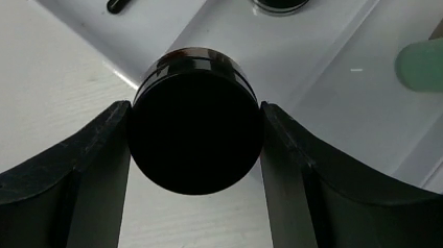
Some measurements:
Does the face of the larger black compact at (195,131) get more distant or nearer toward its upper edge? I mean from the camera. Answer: Nearer
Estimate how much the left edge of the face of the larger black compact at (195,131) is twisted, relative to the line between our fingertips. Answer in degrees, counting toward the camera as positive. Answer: 1
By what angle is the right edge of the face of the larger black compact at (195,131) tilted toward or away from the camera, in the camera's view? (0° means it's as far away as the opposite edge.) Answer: 0 degrees
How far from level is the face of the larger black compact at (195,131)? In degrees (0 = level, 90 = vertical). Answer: 17 degrees
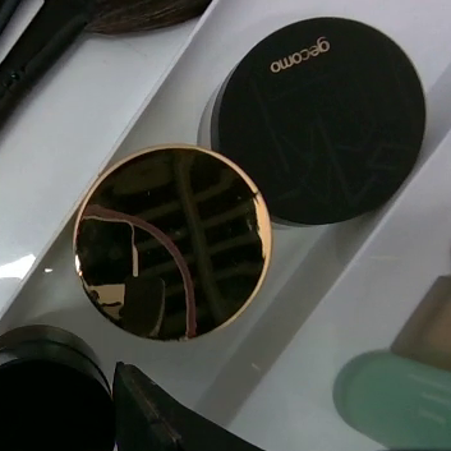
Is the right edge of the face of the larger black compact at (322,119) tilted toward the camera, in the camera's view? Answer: No
